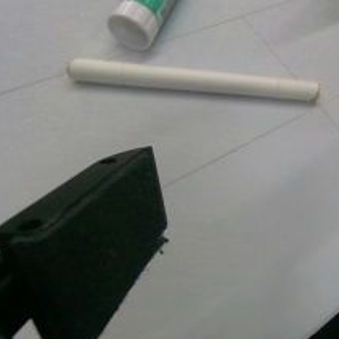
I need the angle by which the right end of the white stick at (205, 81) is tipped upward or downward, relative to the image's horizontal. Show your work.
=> Ends: right (319, 93); left (68, 68)
Result: 6° downward
